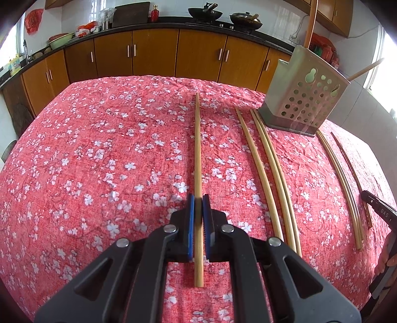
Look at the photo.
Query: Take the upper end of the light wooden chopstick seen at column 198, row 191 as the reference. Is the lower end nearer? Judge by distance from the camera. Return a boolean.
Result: True
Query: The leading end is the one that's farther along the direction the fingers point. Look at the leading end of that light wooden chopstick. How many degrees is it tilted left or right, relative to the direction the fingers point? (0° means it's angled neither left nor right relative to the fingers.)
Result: 0 degrees
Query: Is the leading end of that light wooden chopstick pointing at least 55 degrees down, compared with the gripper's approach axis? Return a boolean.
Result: False
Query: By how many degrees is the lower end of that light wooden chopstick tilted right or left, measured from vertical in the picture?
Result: Right by 1 degree
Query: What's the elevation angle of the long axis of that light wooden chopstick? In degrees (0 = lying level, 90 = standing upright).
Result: 0 degrees
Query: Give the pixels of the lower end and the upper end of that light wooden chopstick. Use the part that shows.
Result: column 198, row 287 and column 197, row 93
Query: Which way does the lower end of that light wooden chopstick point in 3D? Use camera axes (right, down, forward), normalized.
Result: [0.01, 0.78, -0.63]
